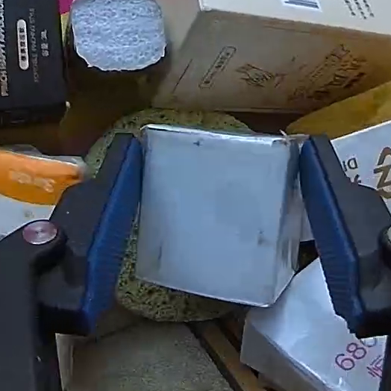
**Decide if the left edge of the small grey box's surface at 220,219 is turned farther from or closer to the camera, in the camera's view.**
Farther from the camera.

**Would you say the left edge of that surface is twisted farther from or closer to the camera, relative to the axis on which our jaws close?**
Farther from the camera.

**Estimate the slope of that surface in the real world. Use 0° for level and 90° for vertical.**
38 deg.

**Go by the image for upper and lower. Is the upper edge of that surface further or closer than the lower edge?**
Closer.

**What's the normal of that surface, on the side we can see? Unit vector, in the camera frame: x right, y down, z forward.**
(-0.27, 0.18, -0.95)

